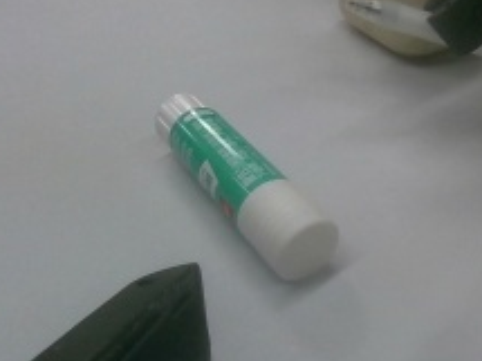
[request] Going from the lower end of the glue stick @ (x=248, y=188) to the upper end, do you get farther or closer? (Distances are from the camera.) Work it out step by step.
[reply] Ends: upper (x=166, y=100); lower (x=322, y=267)
Axis, lower to upper (right, down, forward): [-0.49, -0.53, 0.69]
Result: farther
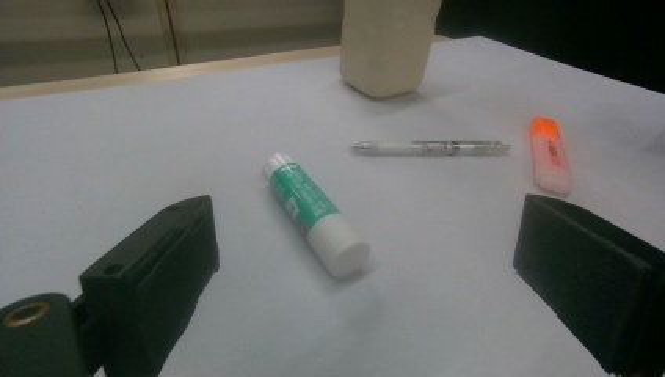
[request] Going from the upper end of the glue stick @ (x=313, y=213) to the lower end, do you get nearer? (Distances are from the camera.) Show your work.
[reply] Ends: lower (x=357, y=270); upper (x=270, y=158)
Axis, upper to lower (right, down, forward): [0.52, 0.57, -0.64]
Result: yep
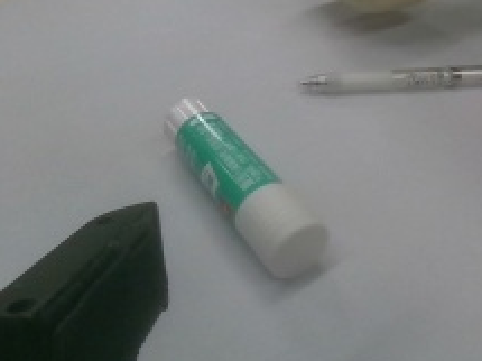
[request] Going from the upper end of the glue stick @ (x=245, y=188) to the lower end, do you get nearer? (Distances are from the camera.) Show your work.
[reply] Ends: lower (x=313, y=265); upper (x=174, y=107)
Axis, upper to lower (right, down, forward): [0.50, 0.57, -0.66]
Result: yep
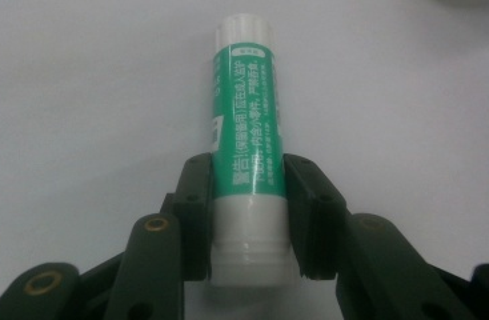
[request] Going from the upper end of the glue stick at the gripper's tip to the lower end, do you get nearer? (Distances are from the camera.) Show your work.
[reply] Ends: lower (x=251, y=286); upper (x=245, y=14)
Axis, upper to lower (right, down, forward): [0.02, 0.95, -0.30]
Result: yep
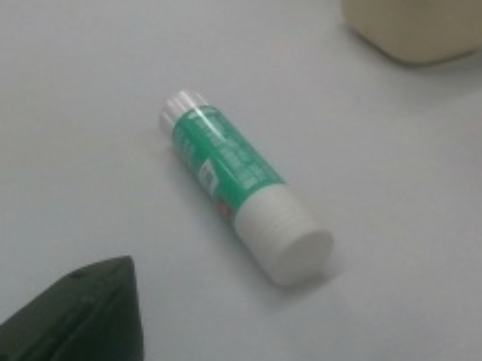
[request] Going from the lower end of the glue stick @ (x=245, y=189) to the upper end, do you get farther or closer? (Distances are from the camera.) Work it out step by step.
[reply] Ends: upper (x=172, y=96); lower (x=314, y=275)
Axis, lower to upper (right, down, forward): [-0.47, -0.59, 0.66]
Result: farther
